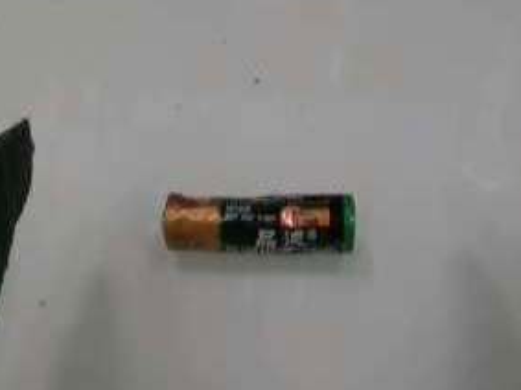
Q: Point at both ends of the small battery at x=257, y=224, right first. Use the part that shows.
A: x=354, y=226 and x=162, y=223
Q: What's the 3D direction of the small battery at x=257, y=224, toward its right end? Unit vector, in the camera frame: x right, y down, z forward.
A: [1.00, 0.00, -0.08]
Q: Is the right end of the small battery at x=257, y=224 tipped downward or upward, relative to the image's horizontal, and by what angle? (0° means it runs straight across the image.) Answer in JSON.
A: {"direction": "down", "degrees": 1}
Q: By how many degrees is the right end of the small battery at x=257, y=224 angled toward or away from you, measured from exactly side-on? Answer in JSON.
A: {"direction": "toward", "degrees": 5}
